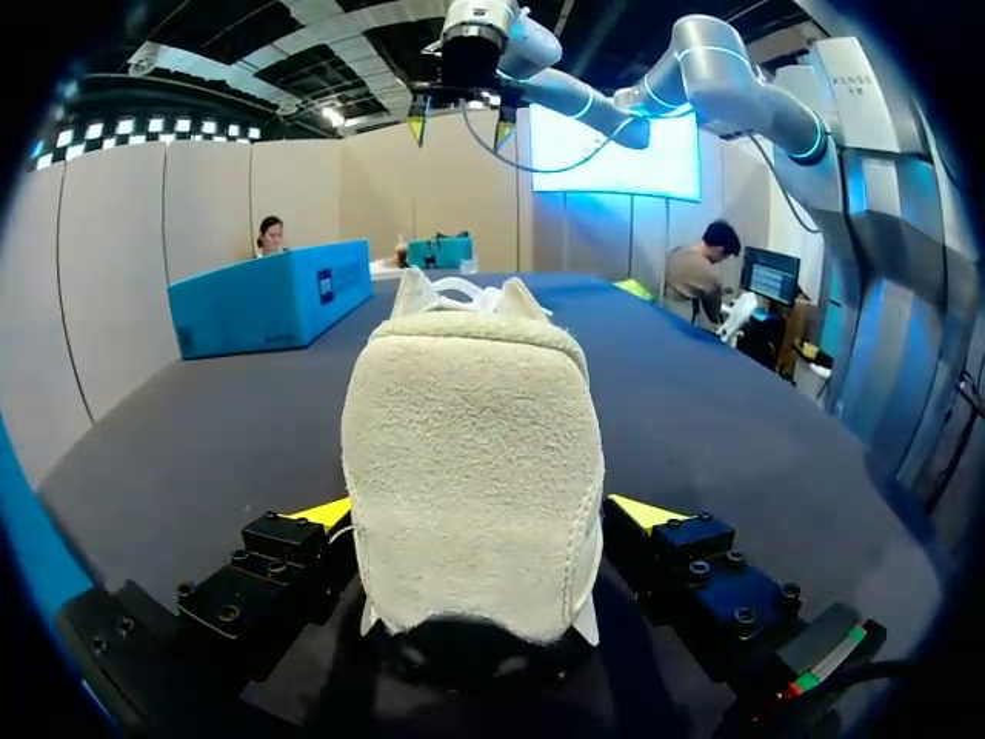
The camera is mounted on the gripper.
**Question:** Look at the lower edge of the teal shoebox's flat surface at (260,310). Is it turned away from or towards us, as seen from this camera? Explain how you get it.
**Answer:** Normal (right, down, forward): (0.08, 0.43, -0.90)
Result: Away from us

